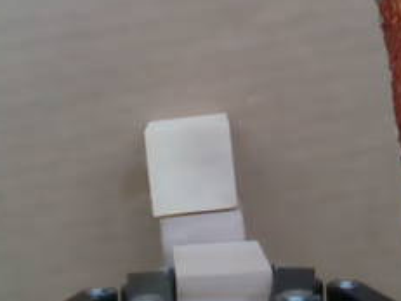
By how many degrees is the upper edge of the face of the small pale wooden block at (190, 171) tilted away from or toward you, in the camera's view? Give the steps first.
Normal (right, down, forward): (0.02, 0.10, -1.00)
Result: 7° toward me
